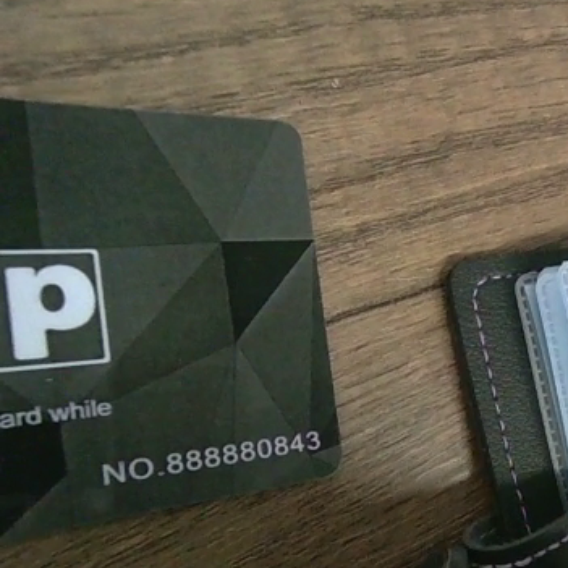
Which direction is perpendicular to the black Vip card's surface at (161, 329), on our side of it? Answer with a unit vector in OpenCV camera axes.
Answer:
x=0.17, y=-0.21, z=-0.96
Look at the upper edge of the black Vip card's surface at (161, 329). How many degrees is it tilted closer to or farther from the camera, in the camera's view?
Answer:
9 deg farther from the camera
